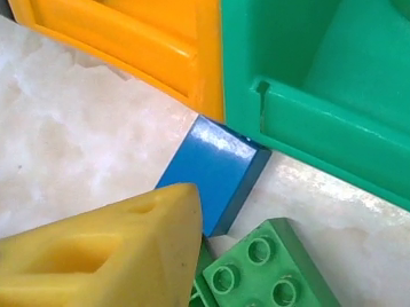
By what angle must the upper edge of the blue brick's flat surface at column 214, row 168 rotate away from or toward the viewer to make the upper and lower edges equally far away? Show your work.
Normal (right, down, forward): [-0.47, -0.11, -0.88]
Result: turn it toward the viewer by 5 degrees
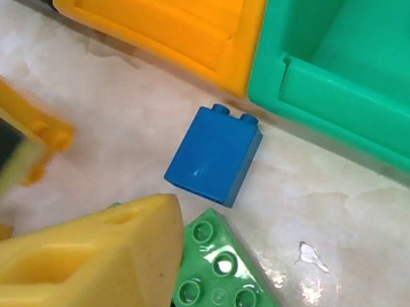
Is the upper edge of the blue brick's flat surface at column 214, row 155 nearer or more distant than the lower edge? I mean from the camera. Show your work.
Normal (right, down, forward): [-0.28, -0.29, -0.92]
Result: more distant
